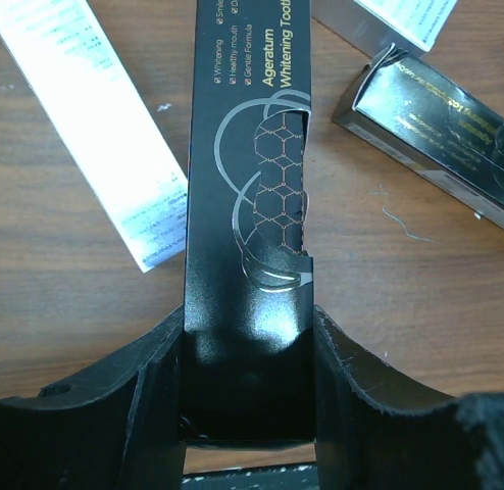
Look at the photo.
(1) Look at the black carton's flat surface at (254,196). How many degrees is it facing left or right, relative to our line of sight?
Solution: Right by 2°
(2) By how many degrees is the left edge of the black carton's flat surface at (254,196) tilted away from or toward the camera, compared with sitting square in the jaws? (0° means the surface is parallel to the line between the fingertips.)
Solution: Toward the camera by 4°
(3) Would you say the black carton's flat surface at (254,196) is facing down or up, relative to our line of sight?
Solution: Up
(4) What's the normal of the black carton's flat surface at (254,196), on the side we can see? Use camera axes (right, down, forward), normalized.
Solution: x=0.02, y=-0.18, z=-0.98
